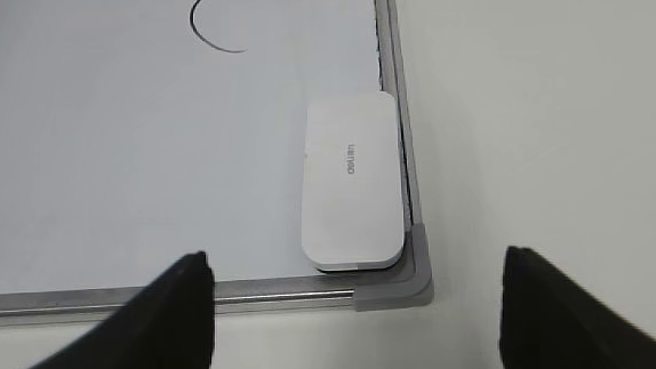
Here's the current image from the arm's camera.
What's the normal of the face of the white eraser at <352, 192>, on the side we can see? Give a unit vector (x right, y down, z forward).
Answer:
[-0.11, -0.56, -0.82]
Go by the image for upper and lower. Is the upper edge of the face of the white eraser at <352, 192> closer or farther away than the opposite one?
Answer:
farther away
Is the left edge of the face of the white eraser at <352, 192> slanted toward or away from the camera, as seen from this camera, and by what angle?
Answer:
5° away
